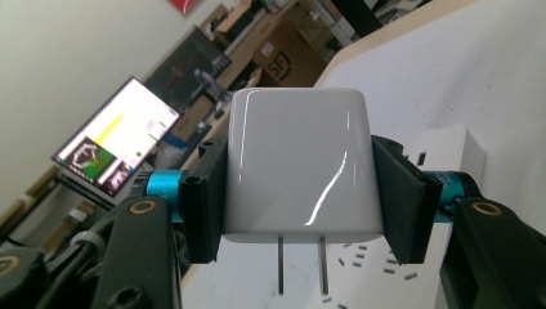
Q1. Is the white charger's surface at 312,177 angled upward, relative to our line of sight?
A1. yes

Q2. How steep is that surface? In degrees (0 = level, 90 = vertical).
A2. 58 deg

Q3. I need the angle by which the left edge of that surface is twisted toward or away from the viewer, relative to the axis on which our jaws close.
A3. toward by 1 deg

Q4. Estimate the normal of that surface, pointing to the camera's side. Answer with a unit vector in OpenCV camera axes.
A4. (0.02, -0.34, -0.94)

